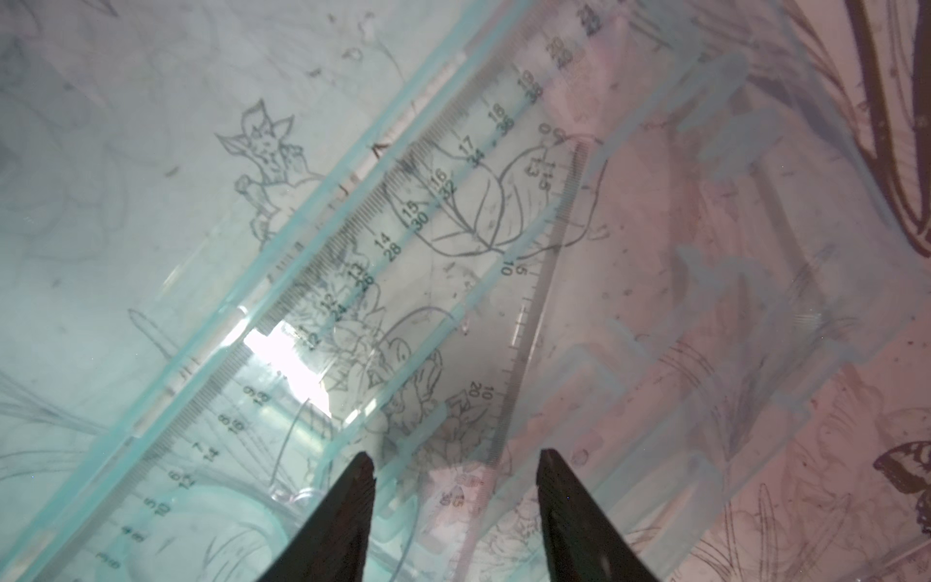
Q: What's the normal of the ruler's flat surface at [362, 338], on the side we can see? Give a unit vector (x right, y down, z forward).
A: [0.15, 0.20, -0.97]
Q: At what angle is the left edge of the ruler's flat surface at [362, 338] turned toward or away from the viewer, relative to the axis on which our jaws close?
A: 7° toward the viewer.
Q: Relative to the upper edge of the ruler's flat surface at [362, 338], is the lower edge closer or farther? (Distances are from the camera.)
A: Farther.
